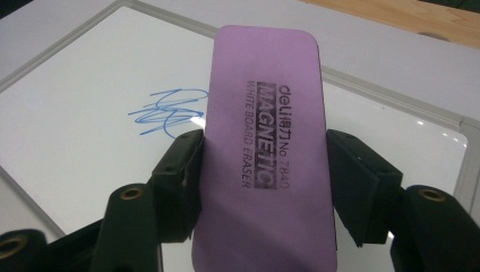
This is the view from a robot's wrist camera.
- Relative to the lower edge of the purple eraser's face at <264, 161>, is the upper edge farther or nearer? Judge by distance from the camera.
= farther
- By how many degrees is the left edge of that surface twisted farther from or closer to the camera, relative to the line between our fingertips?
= farther by 2°
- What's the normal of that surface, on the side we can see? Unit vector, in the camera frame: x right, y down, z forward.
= [-0.02, -0.29, -0.96]
